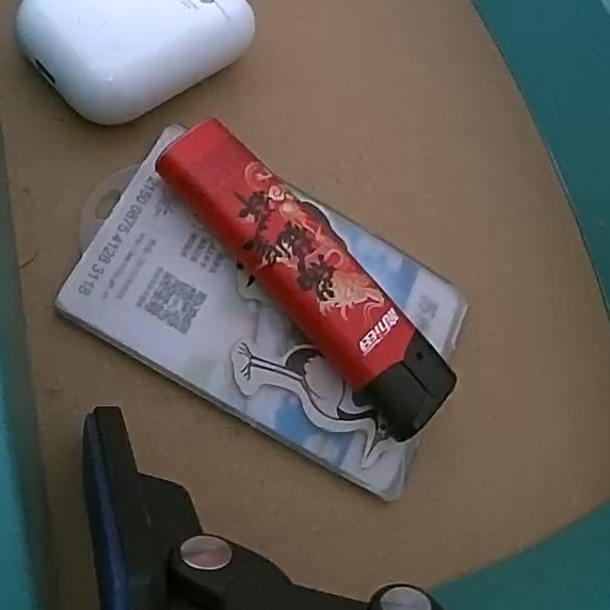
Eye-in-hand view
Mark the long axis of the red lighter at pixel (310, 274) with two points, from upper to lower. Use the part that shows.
(179, 136) and (432, 418)

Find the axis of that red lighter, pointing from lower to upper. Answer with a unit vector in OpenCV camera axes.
(-0.67, -0.74, 0.00)

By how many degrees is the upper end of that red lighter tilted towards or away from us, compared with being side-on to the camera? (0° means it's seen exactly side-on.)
2° away.

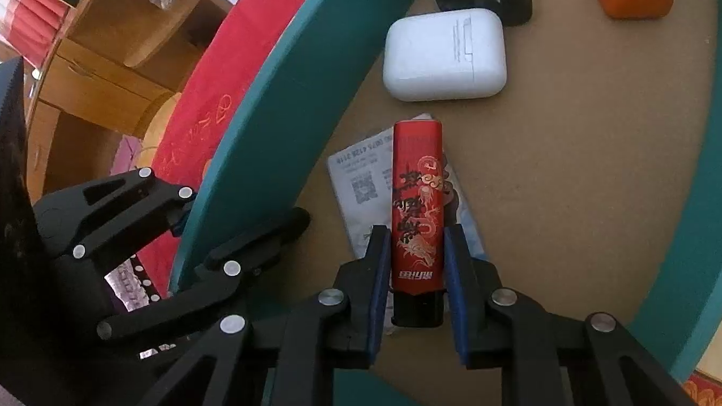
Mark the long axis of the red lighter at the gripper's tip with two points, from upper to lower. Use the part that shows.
(420, 119) and (414, 327)

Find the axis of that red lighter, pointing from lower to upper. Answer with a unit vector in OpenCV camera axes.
(0.06, -0.99, 0.09)

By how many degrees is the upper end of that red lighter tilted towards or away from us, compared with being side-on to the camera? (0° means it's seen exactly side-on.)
2° away.

